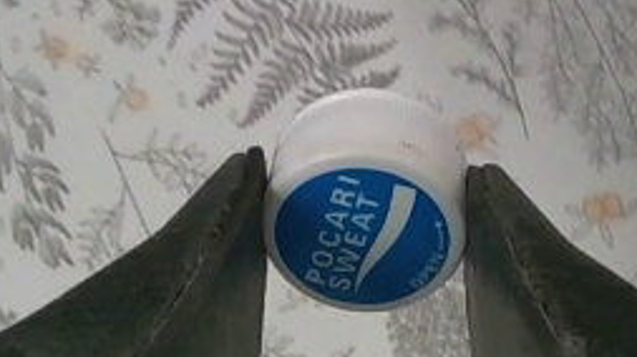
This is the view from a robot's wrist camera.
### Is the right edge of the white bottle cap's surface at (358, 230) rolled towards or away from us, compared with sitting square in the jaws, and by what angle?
0 degrees

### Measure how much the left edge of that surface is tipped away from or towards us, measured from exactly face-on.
2 degrees away from us

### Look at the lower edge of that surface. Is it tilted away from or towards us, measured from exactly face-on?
away from us

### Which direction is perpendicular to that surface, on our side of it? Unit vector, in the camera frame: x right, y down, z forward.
(-0.06, 0.51, -0.86)

